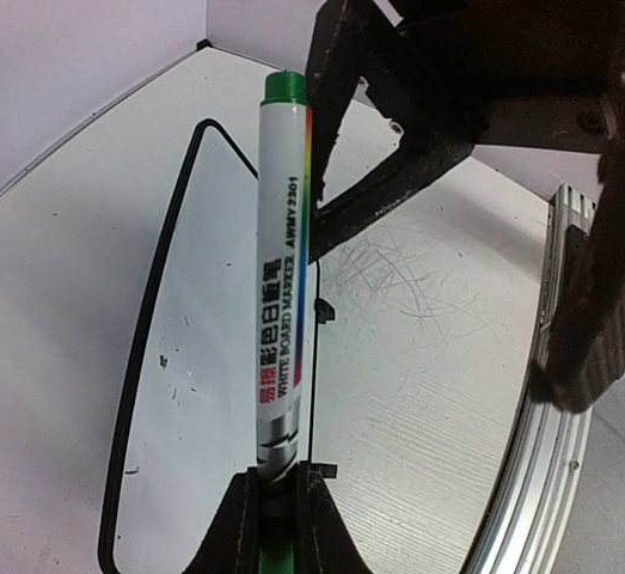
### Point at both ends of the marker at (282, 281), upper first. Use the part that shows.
(288, 72) and (276, 491)

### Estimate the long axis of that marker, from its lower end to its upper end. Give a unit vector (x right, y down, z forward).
[0.03, -1.00, -0.05]

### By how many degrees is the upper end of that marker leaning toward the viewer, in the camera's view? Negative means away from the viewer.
3

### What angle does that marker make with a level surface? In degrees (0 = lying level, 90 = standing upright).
34°

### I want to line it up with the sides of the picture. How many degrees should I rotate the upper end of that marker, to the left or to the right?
turn it 2° left

